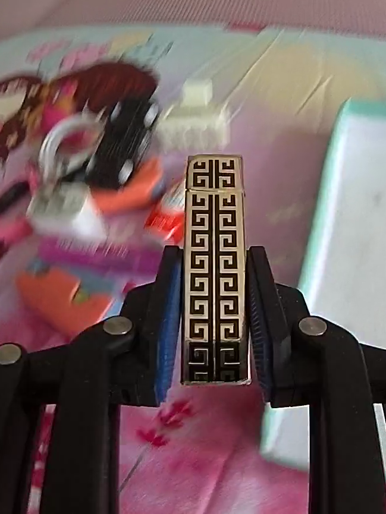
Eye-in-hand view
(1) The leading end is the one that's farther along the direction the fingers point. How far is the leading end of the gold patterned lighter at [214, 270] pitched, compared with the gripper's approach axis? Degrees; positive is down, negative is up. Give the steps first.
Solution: Ends: upper [214, 154]; lower [213, 384]
Axis, lower to upper (right, down, forward): x=0.03, y=-0.96, z=0.27
Fingers: x=0.04, y=-0.50, z=0.87
Result: -45
